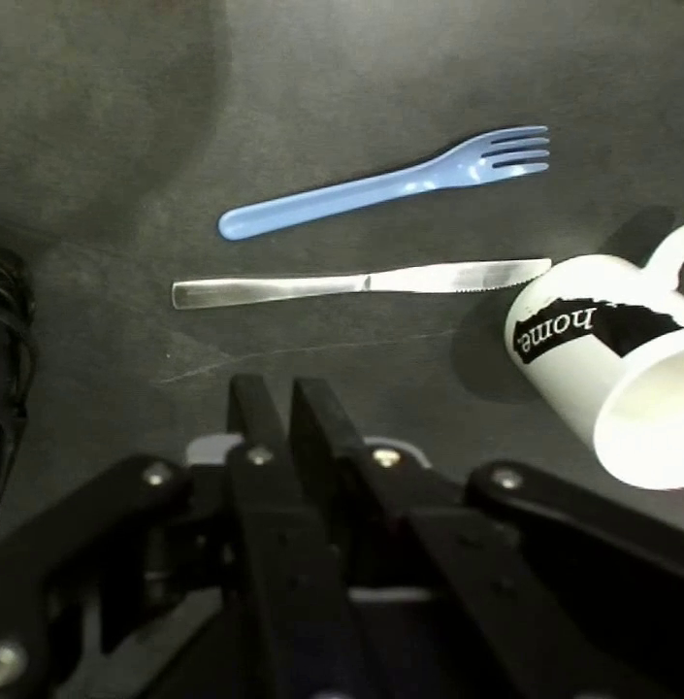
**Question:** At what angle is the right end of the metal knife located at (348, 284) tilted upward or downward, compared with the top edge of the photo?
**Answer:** Upward by 4°

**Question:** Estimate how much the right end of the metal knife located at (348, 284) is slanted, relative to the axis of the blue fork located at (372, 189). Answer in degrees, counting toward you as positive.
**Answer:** -6

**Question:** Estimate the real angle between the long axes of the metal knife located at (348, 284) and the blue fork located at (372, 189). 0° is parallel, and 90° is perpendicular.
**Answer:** 12°

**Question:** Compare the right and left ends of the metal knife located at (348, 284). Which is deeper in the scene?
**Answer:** The right end

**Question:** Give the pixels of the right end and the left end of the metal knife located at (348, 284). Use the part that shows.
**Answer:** (550, 270) and (172, 296)

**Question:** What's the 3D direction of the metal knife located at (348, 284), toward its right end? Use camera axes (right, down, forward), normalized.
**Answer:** x=0.98, y=-0.06, z=0.20

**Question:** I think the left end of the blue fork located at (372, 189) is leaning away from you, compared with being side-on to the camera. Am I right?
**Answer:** No

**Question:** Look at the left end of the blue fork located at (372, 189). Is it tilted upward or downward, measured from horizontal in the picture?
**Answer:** Downward

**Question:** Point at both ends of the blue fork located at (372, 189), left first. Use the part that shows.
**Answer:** (219, 230) and (549, 142)

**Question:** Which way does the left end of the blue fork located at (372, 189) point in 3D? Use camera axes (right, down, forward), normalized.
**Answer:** x=-0.97, y=0.23, z=-0.09

